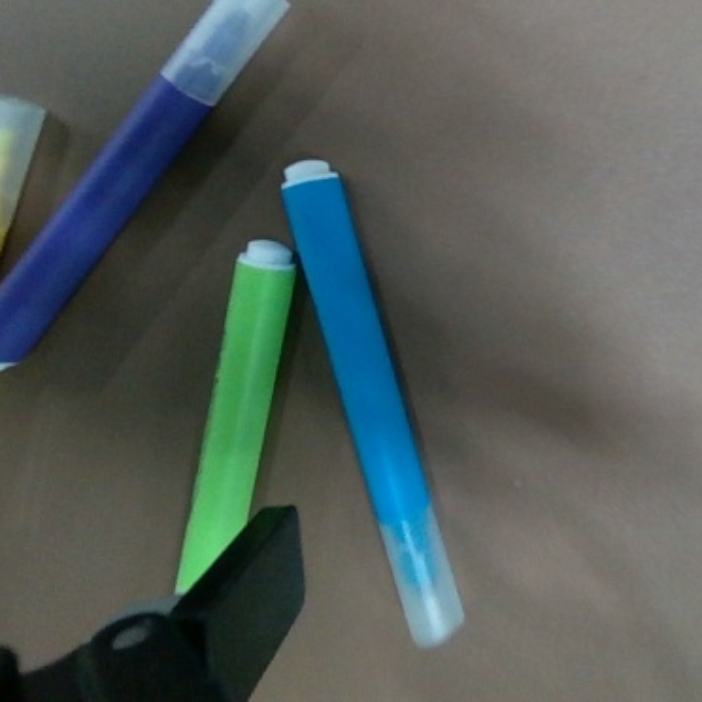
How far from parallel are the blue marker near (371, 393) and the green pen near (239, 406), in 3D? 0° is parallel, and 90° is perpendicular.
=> 27 degrees
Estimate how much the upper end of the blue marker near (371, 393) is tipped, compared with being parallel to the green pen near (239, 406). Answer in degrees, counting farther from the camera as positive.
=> 4
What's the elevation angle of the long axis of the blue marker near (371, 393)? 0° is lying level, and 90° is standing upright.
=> 3 degrees
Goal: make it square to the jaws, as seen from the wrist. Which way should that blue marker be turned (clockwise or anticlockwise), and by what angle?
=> turn it 13 degrees clockwise
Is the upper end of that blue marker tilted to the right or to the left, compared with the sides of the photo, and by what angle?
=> 16 degrees to the left
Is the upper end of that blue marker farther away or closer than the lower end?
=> closer
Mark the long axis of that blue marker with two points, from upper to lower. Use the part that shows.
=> (303, 161) and (444, 640)
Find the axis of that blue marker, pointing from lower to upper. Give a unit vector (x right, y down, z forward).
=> x=-0.28, y=-0.94, z=-0.16
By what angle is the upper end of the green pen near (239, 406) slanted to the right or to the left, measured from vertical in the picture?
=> 11 degrees to the right
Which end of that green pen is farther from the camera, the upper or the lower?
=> the lower end
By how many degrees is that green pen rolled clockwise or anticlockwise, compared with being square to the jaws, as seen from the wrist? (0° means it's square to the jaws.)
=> 14 degrees clockwise
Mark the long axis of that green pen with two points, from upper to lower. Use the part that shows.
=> (272, 240) and (202, 592)
